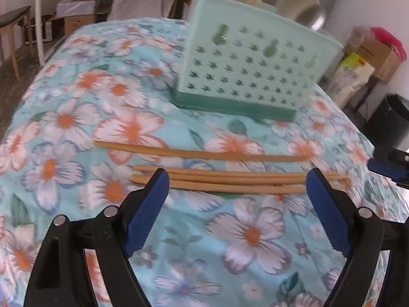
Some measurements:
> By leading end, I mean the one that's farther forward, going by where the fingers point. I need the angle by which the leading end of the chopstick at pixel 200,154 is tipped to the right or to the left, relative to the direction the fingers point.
right by 71 degrees
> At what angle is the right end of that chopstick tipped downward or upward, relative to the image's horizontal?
down by 4 degrees
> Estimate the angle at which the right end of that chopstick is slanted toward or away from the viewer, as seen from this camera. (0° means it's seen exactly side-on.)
away by 18 degrees
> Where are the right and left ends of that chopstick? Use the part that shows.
308,159 and 93,143
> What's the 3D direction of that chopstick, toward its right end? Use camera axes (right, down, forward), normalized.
x=0.97, y=0.07, z=0.25
